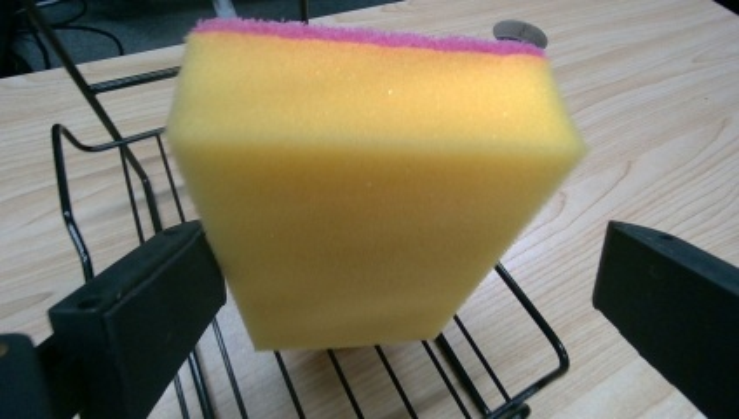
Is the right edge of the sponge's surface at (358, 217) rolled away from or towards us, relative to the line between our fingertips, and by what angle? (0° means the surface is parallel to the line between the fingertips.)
Away from us by 2°
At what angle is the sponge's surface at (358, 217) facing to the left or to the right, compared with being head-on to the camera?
To the right by 2°
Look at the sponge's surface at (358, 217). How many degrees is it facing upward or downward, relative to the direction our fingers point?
Downward by 36°
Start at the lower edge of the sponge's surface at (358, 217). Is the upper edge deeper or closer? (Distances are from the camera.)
Closer
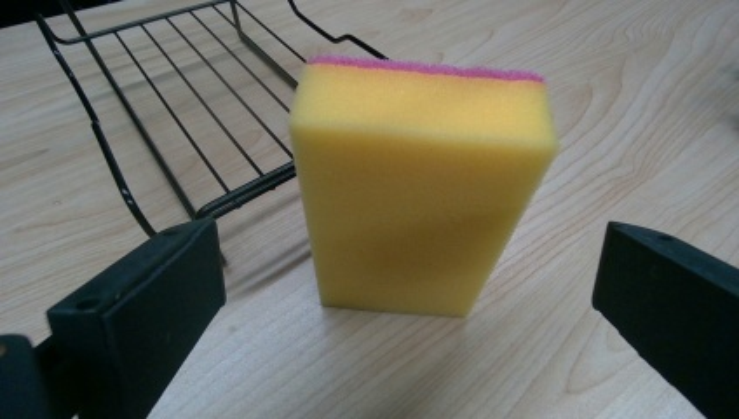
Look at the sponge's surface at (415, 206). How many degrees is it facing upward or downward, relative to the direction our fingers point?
Downward by 34°
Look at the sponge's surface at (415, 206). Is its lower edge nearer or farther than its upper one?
Farther
